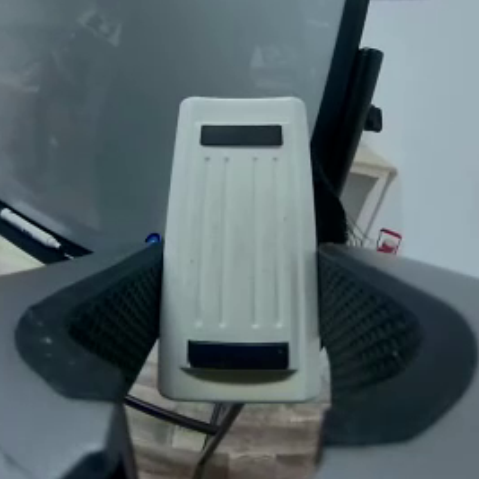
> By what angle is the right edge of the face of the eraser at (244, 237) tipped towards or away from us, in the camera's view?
0 degrees.
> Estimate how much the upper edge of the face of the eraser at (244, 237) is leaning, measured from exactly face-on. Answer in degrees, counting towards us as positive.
-2
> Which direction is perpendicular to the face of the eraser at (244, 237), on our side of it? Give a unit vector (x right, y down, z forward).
(-0.02, -0.03, -1.00)
